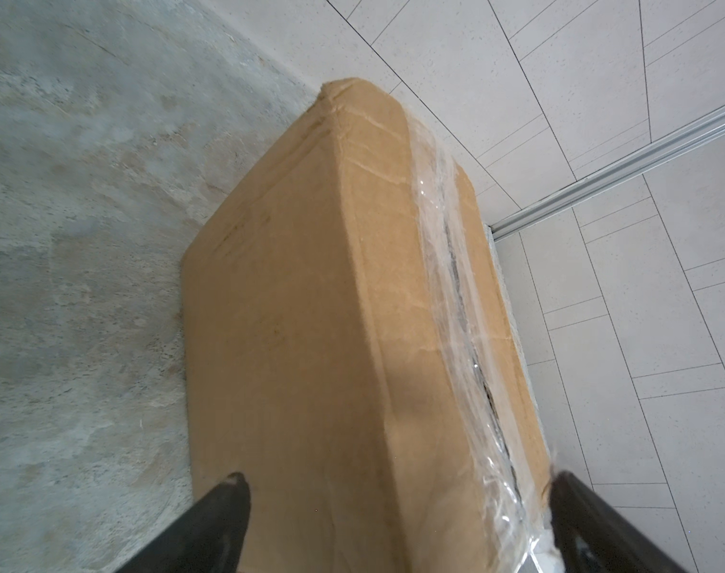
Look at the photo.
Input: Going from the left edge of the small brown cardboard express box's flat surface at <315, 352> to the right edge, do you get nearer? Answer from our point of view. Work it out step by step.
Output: Normal (right, down, forward): (-0.70, -0.11, -0.71)
Result: Yes.
